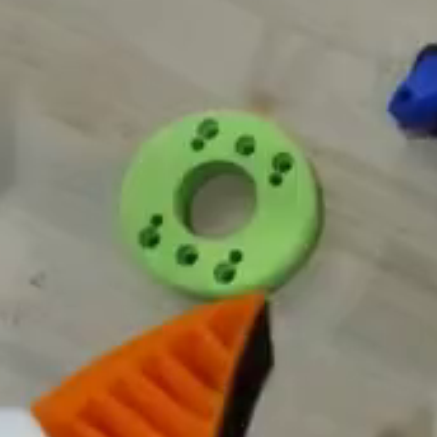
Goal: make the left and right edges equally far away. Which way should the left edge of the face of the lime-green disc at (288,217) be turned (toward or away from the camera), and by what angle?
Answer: turn it toward the camera by 11 deg
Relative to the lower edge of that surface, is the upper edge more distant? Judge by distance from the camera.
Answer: yes
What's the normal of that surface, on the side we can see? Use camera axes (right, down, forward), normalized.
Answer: [-0.25, -0.26, -0.93]
